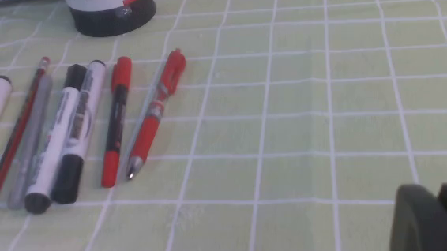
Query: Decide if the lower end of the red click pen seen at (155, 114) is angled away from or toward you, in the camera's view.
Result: Toward
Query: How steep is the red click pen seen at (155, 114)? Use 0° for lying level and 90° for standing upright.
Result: 1°
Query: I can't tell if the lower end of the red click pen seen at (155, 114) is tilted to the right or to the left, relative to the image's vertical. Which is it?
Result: Left
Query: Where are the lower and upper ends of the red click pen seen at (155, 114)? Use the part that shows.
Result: (128, 179) and (181, 50)
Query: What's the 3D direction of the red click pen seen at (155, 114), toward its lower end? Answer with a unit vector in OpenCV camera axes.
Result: (-0.17, 0.69, -0.71)
